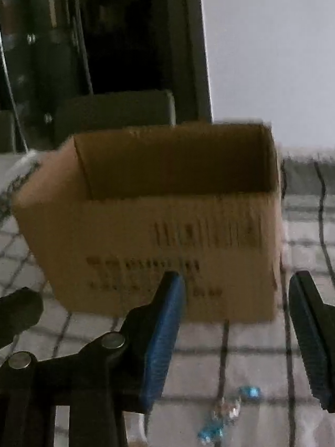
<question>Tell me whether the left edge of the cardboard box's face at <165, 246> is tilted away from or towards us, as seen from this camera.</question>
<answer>Away from us</answer>
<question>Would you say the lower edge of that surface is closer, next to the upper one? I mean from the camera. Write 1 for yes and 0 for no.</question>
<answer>0</answer>
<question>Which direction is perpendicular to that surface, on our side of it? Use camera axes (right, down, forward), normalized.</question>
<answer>x=-0.21, y=0.63, z=-0.75</answer>
